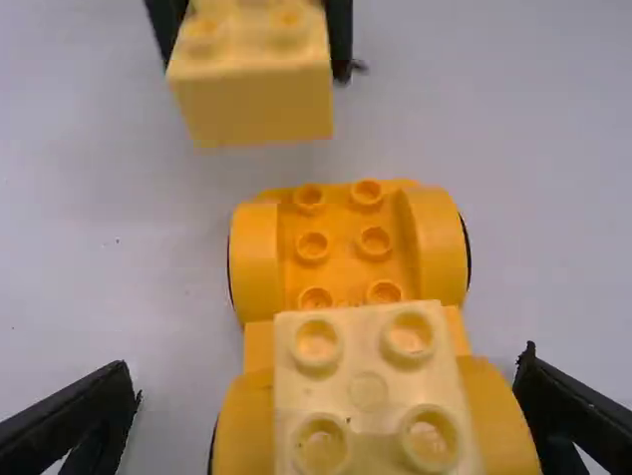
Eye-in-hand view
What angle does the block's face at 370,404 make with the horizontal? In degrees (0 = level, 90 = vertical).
1 degree
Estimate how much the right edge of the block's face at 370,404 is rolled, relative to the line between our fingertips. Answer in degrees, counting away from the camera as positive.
-2
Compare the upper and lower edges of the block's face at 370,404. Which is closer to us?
lower
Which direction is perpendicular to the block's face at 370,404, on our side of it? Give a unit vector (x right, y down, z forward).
[-0.06, -0.56, -0.82]
